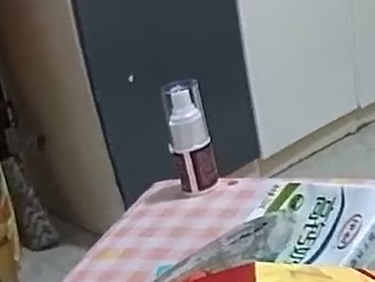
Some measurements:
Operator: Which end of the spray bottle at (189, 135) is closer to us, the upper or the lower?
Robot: The upper end.
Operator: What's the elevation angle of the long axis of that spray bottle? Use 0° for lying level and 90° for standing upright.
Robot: 80 degrees.
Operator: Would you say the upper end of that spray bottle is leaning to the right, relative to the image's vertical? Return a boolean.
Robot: False
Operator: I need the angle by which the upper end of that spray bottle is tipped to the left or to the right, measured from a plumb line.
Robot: 1 degree to the left.
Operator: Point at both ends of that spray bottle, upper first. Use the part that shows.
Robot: (177, 80) and (202, 191)
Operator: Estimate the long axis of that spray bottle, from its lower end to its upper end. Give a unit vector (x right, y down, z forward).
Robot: x=-0.24, y=-0.96, z=-0.15
